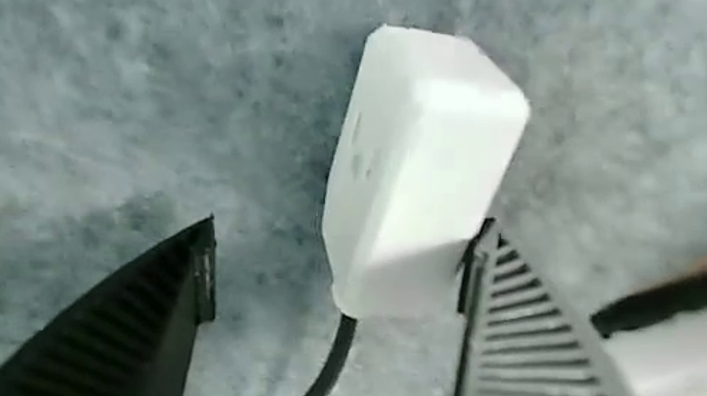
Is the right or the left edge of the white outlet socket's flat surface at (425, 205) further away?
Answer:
Right
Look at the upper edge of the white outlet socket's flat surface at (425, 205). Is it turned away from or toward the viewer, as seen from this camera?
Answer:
Toward
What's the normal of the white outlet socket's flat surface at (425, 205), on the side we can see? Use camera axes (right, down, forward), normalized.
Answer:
[0.19, 0.59, -0.78]
